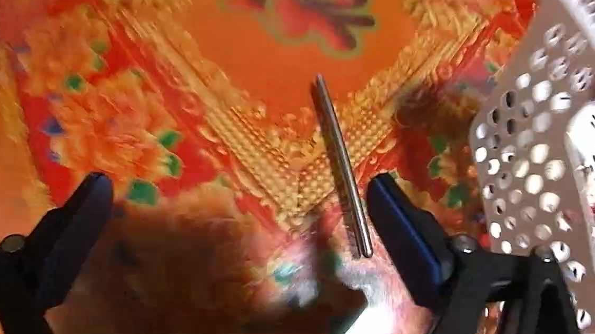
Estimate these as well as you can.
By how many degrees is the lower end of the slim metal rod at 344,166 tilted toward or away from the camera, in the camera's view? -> 17 degrees toward the camera
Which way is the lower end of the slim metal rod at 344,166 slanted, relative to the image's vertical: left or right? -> Right
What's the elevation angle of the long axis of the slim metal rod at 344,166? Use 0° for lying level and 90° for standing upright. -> 2 degrees
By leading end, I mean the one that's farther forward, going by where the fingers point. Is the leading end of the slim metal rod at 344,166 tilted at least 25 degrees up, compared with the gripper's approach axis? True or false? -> True
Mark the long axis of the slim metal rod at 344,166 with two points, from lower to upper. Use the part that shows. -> 368,257 and 316,75
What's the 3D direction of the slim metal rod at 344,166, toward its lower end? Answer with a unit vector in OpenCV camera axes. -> (0.22, 0.93, -0.31)
